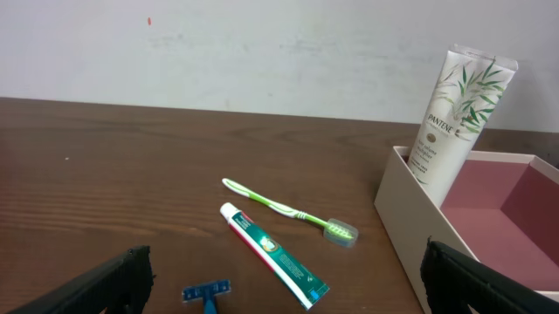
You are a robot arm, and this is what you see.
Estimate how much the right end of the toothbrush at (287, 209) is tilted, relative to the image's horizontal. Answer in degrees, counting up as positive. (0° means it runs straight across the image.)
-23
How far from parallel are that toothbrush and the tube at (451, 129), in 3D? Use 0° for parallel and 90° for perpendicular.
88 degrees
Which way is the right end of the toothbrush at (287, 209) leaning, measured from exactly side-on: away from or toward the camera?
toward the camera
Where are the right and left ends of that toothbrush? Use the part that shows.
(356, 238) and (221, 182)
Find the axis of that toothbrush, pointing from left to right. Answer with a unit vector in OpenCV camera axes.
[0.86, 0.29, -0.42]
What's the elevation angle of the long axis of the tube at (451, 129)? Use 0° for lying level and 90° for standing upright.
86 degrees
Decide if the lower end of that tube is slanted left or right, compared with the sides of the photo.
left
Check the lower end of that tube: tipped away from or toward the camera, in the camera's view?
away from the camera
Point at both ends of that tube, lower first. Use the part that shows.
(422, 200) and (485, 49)
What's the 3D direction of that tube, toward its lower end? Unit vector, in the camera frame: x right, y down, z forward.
[-0.10, 0.88, 0.47]
